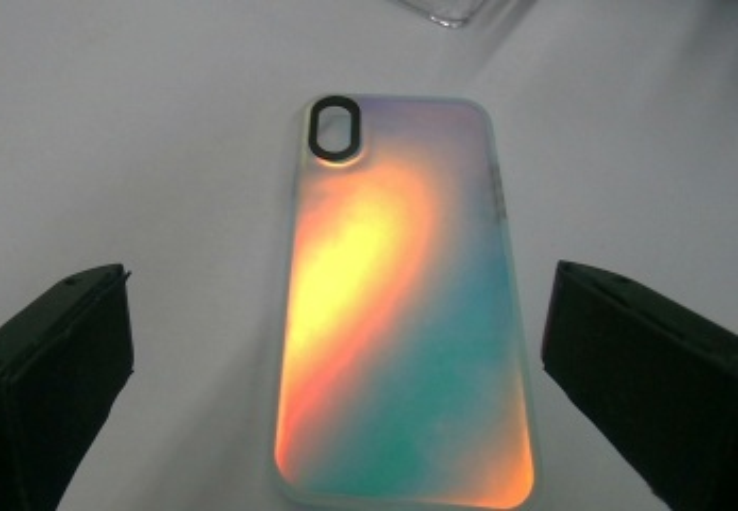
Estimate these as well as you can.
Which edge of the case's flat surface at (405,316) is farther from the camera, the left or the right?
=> the right edge
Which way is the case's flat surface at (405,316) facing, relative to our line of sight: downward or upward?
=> upward
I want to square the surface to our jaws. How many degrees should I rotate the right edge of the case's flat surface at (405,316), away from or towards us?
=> turn it away from us by 1 degree
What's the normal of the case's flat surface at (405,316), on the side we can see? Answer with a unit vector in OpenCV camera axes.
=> x=0.14, y=-0.45, z=-0.88
